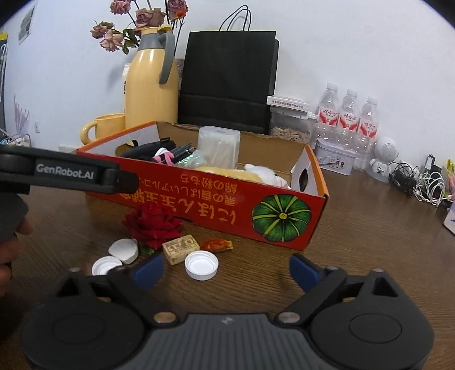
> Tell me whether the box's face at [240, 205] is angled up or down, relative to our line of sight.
down
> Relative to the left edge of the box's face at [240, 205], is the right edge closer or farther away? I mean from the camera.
closer
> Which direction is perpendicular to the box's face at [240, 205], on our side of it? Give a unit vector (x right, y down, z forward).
x=-0.26, y=0.44, z=-0.86
